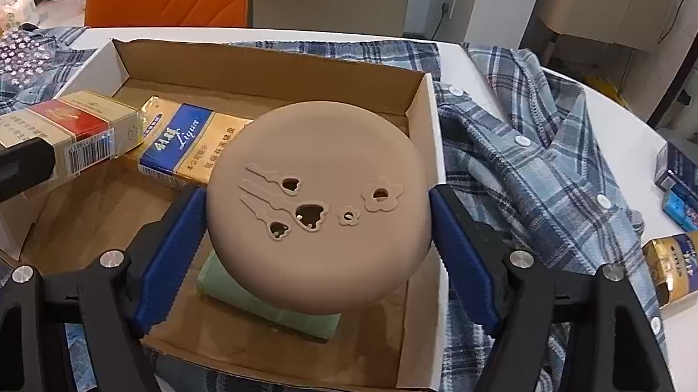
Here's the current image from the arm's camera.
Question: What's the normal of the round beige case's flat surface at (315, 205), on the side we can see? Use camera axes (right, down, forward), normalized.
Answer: (-0.01, -0.37, -0.93)

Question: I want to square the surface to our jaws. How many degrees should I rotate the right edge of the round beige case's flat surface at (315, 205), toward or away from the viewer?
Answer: Turn it 5 deg away from the viewer

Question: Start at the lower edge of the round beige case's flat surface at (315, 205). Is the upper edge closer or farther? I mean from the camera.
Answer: Farther

